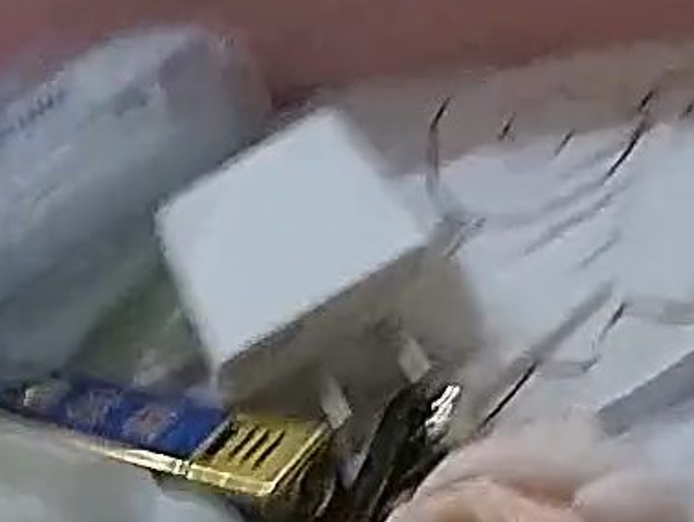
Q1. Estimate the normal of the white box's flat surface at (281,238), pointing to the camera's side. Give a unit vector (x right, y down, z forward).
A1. x=-0.33, y=-0.74, z=-0.59

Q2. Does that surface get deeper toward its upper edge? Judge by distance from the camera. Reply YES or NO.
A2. YES

